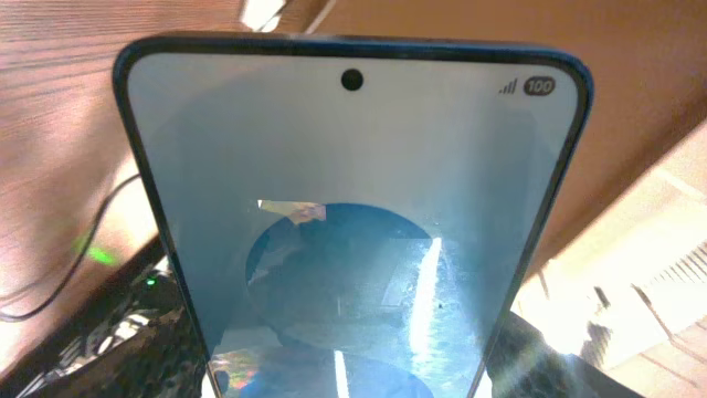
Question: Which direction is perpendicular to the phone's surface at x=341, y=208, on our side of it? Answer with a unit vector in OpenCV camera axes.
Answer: (0.00, 0.50, -0.87)

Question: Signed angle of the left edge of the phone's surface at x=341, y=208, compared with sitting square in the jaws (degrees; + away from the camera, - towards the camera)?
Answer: 0

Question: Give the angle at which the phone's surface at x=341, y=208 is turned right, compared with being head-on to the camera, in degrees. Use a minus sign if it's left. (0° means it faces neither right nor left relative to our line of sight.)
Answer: -2

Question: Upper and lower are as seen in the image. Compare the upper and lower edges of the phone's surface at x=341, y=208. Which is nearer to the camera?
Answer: the upper edge

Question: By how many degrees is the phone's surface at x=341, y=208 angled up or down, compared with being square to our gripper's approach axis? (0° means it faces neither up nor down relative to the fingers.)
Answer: down by 4°

